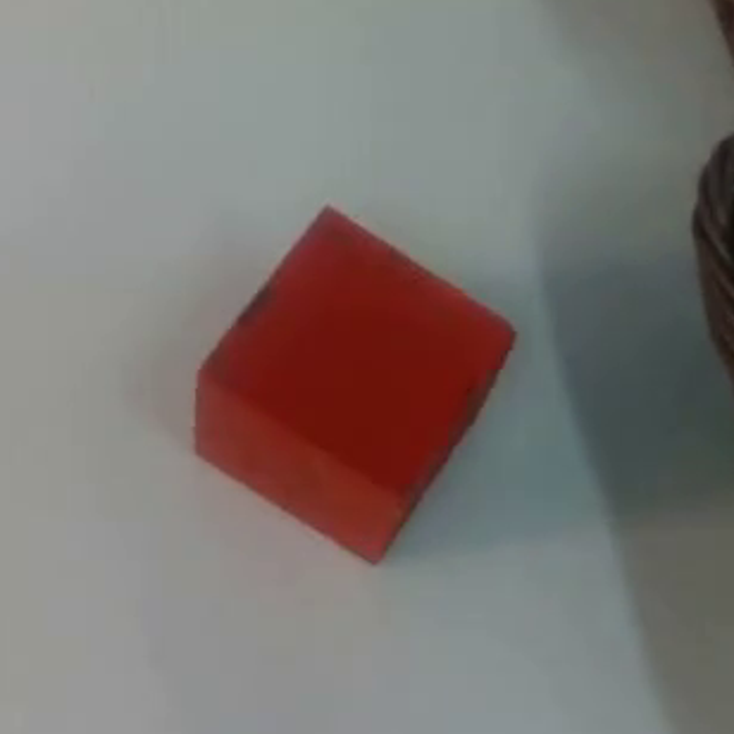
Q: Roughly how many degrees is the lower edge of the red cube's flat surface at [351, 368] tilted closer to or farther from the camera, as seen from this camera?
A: Closer to the camera by 23°
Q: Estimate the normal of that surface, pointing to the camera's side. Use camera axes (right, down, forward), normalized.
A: [0.11, -0.39, -0.91]
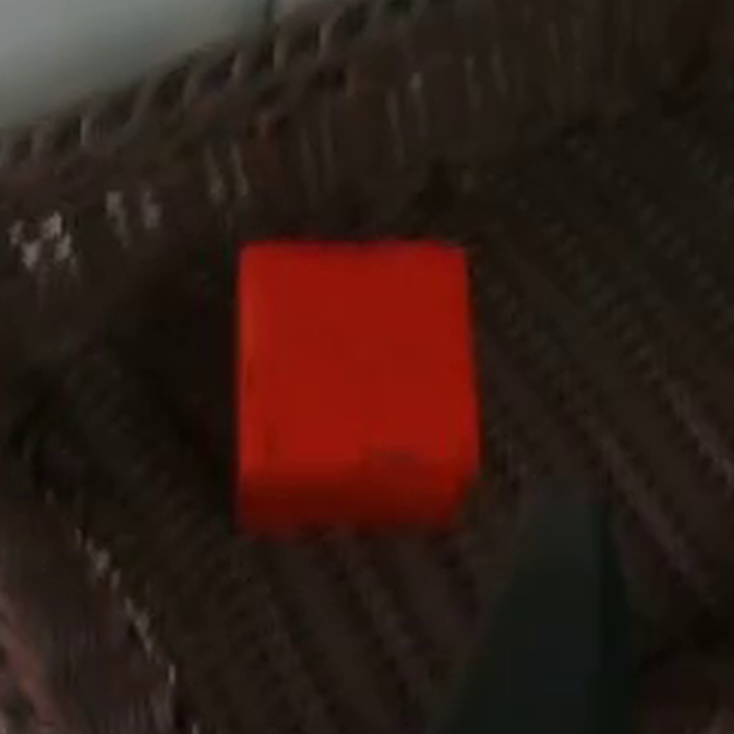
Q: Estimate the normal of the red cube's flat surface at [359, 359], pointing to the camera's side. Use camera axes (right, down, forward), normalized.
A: [0.09, -0.33, -0.94]
